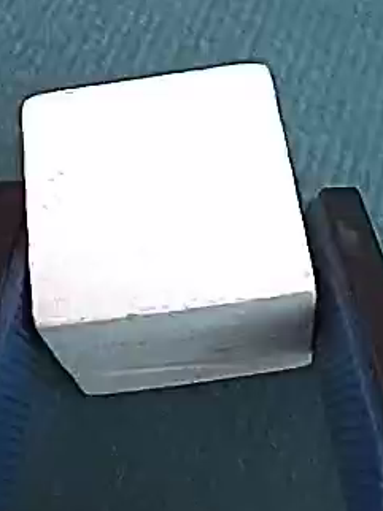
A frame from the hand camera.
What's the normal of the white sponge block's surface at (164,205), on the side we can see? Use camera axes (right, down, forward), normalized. (-0.10, -0.34, -0.93)
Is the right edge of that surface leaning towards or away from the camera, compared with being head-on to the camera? towards
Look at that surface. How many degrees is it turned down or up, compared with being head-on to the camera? 23° up
